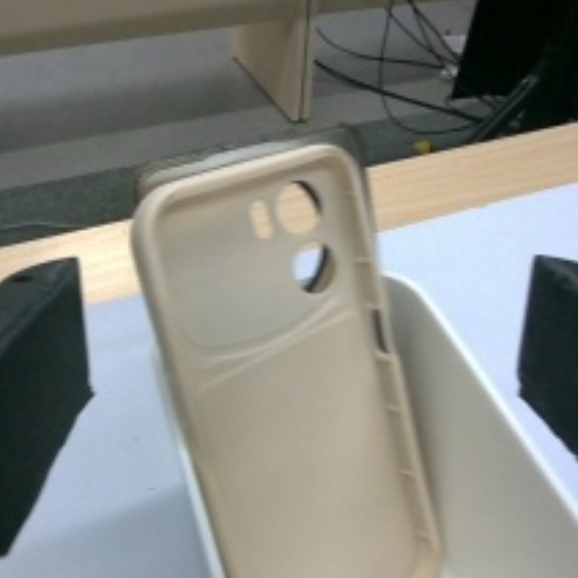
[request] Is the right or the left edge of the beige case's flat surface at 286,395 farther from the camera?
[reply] right
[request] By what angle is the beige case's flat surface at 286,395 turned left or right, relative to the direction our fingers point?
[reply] 30 degrees right
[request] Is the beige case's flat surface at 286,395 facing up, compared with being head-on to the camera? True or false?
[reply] false
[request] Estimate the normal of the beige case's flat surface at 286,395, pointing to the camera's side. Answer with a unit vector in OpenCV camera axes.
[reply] x=0.54, y=0.09, z=-0.84
